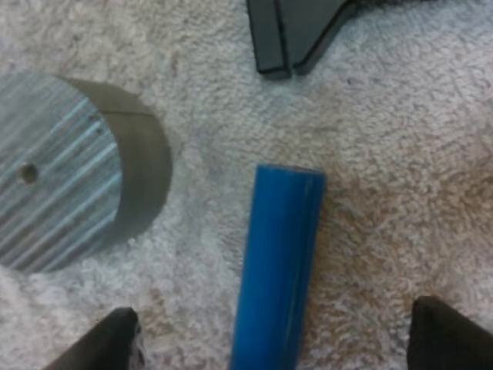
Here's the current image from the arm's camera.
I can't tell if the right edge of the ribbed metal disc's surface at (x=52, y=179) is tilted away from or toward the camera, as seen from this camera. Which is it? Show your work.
Normal (right, down, forward): (-0.24, 0.08, -0.97)
Result: toward
